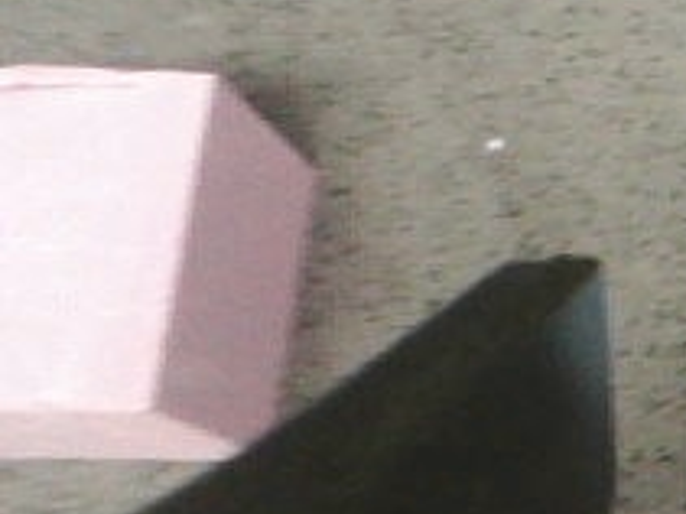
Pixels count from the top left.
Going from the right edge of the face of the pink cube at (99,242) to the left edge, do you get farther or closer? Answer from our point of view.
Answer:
farther
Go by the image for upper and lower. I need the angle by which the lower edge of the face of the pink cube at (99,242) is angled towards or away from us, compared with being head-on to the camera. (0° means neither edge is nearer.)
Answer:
towards by 17 deg
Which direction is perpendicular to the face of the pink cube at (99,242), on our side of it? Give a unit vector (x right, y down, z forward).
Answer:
x=-0.28, y=-0.26, z=-0.93
